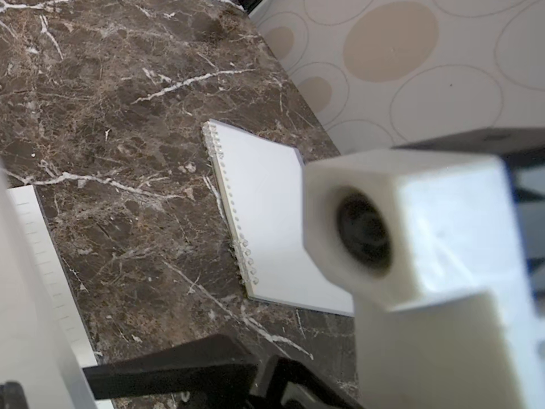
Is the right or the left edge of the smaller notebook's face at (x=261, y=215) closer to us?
Left.

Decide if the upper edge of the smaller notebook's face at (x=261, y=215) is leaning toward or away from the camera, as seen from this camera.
Away.

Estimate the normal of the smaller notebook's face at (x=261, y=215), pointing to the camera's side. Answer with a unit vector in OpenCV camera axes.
x=0.75, y=-0.43, z=-0.50

